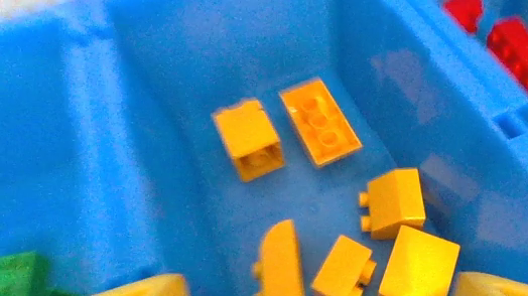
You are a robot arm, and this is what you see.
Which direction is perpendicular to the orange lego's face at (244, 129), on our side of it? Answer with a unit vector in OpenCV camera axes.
(-0.19, -0.56, -0.81)

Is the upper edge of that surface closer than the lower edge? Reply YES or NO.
NO

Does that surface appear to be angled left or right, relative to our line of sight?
left

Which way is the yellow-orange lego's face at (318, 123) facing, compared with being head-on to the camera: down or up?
up

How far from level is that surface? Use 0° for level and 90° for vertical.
9 degrees

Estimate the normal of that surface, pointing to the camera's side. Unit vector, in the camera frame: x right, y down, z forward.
(-0.25, -0.40, -0.88)

